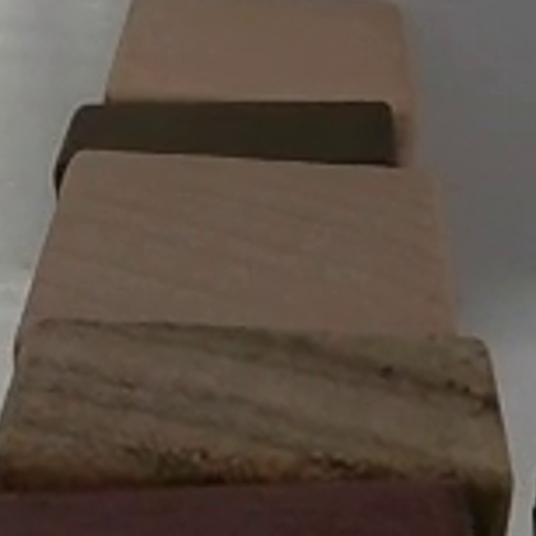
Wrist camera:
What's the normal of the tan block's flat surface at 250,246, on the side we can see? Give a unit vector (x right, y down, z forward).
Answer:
x=0.00, y=-0.88, z=-0.48
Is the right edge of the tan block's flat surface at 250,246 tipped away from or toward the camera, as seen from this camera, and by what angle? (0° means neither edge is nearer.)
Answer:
1 degree toward the camera
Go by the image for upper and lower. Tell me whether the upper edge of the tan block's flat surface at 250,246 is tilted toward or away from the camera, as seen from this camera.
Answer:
Away from the camera
